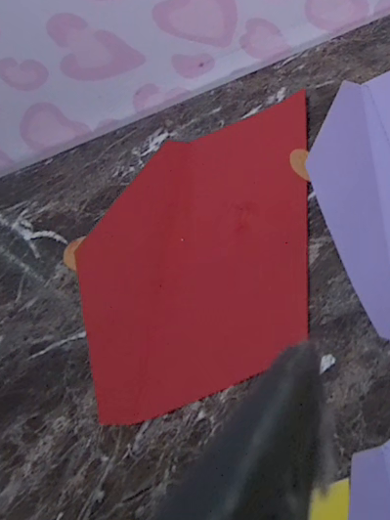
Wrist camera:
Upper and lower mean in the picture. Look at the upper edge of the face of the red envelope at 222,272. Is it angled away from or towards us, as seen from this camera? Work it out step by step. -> Normal (right, down, forward): [-0.54, -0.54, -0.64]
Result: away from us
